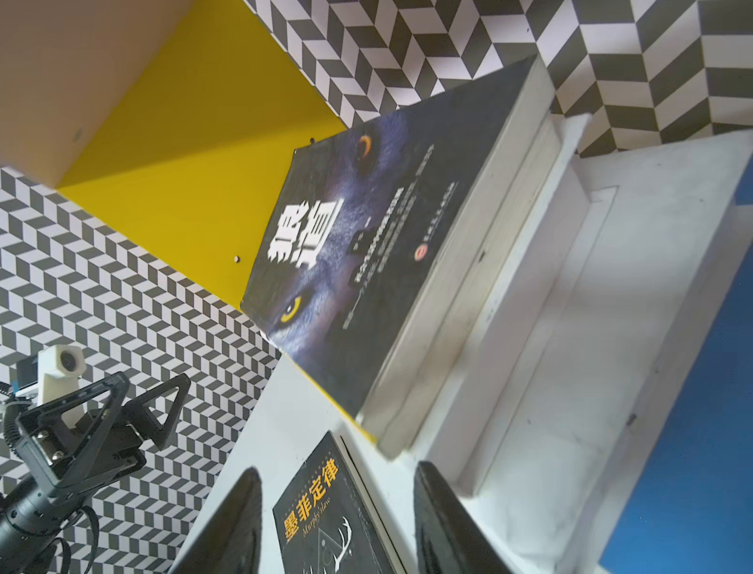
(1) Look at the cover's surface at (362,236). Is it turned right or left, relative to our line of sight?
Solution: left
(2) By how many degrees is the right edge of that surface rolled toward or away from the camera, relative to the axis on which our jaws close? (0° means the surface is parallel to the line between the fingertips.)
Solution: toward by 51 degrees
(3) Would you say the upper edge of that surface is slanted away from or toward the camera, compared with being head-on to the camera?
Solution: away
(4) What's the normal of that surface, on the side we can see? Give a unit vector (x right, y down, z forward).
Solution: x=-0.65, y=-0.41, z=-0.64
